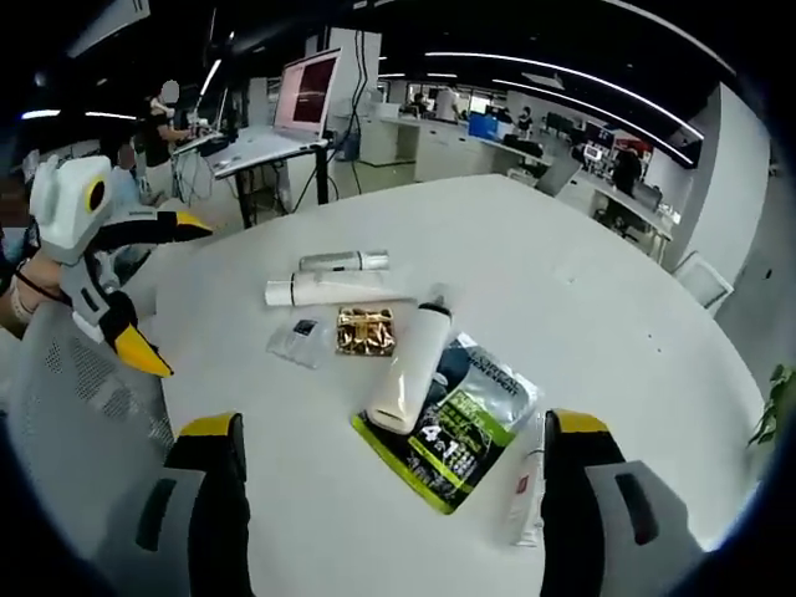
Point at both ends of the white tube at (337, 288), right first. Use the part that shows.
(409, 285) and (265, 292)
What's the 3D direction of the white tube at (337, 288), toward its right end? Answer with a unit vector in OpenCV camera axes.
[0.94, -0.05, 0.33]
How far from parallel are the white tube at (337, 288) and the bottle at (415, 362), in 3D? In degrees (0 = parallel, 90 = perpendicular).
53°
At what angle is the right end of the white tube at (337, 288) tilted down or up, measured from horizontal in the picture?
up by 3°
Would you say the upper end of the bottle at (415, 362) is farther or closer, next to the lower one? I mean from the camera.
farther
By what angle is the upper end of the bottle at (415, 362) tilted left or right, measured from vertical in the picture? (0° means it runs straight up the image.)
right by 23°
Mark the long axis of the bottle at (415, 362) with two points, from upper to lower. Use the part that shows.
(442, 295) and (386, 428)
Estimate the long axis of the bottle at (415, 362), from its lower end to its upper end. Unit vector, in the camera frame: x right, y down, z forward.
[0.36, -0.62, 0.70]
